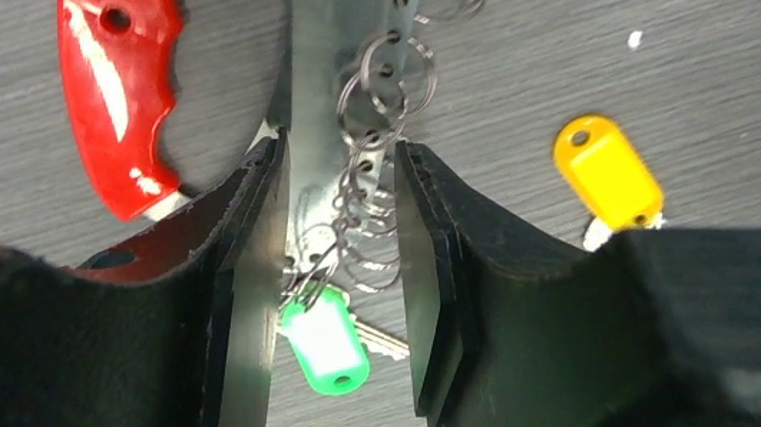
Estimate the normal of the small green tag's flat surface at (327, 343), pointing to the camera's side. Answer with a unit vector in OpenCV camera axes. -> (0.22, 0.55, -0.81)
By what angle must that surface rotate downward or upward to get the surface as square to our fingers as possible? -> turn it 29° down
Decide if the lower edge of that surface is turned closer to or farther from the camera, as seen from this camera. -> farther
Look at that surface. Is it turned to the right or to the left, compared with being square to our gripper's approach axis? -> right
